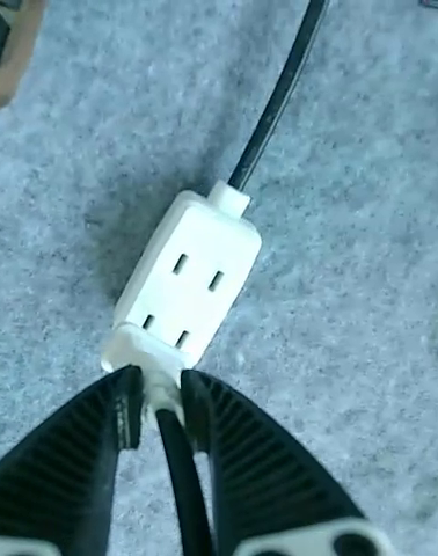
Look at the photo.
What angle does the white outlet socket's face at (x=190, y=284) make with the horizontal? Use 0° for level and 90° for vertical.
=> 5°
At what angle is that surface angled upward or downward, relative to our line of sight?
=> 18° down
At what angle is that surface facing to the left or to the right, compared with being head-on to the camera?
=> 9° right
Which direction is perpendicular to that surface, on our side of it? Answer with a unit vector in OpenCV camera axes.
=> x=0.21, y=0.29, z=-0.93
